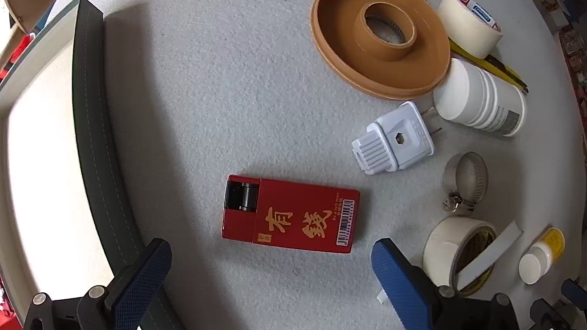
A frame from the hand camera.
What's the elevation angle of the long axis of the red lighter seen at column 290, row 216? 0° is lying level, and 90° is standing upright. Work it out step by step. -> Ends: right column 356, row 225; left column 223, row 205
Axis, left to right (right, down, forward): [0.99, 0.15, 0.04]
Up: [0.05, -0.06, -1.00]
Result: 0 degrees
